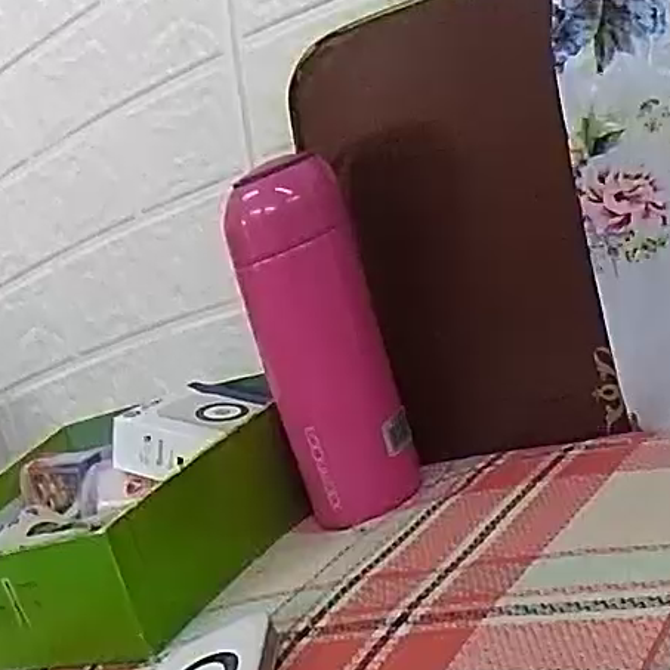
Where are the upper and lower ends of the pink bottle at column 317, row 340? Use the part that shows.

column 265, row 164 and column 380, row 514

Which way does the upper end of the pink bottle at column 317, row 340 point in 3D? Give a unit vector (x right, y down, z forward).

(-0.36, -0.91, -0.19)

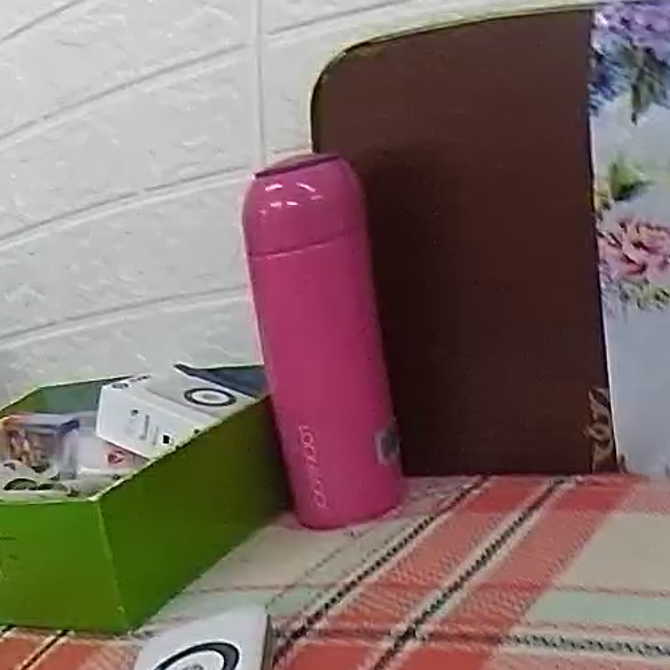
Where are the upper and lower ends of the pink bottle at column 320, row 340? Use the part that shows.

column 297, row 157 and column 355, row 523

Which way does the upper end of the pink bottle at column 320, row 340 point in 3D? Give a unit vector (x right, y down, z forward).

(-0.19, -0.96, -0.20)

